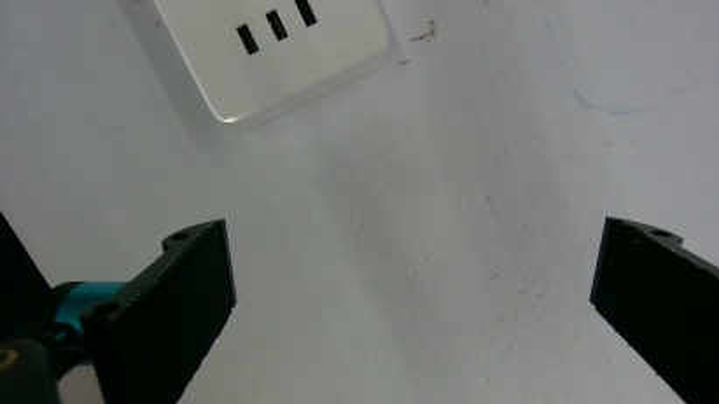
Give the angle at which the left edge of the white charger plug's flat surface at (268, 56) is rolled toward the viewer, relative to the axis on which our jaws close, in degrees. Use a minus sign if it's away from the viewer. 2
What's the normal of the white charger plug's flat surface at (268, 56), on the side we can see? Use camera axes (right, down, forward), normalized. x=0.02, y=0.12, z=-0.99
